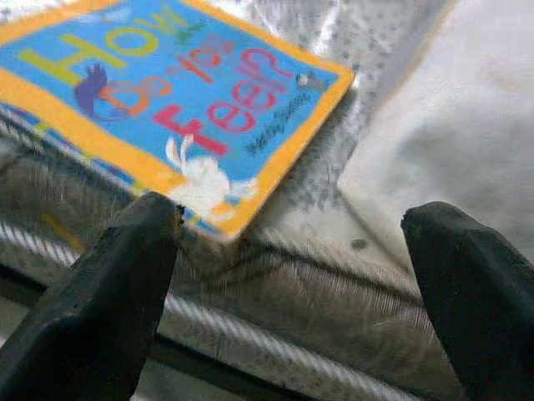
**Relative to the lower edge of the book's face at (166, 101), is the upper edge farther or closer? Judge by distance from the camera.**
farther

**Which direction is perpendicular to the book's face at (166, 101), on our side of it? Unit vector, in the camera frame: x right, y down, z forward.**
[0.19, -0.59, -0.79]

